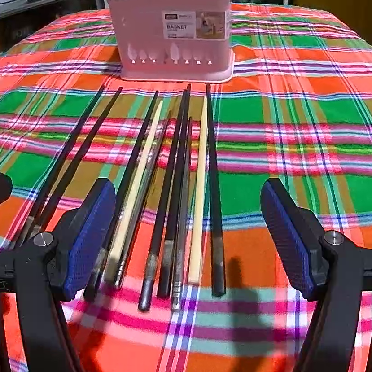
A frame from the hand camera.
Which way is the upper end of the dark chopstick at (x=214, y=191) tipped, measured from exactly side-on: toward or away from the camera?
Away from the camera
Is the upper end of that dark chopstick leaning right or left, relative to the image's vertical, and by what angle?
Left by 3 degrees
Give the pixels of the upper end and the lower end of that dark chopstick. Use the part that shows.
(x=208, y=83) and (x=218, y=296)
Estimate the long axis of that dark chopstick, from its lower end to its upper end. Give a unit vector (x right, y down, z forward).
[0.03, -0.78, 0.63]
